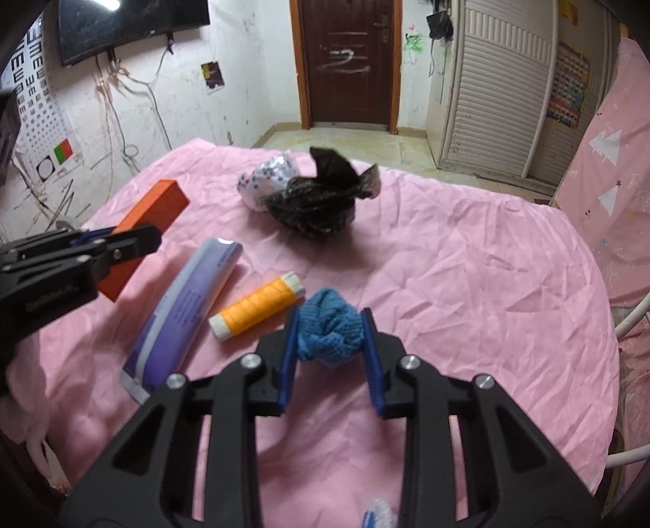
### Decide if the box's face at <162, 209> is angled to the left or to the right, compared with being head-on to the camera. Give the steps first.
Normal (right, down, forward): x=0.87, y=0.23, z=-0.44
Result: to the right

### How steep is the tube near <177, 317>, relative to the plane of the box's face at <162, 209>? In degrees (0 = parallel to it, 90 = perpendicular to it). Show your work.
Ends: upper <231, 236>; lower <134, 401>
Axis, lower to upper (right, down, forward): x=0.39, y=-0.79, z=0.48
Other normal: x=0.87, y=0.23, z=-0.44
Result: 3°

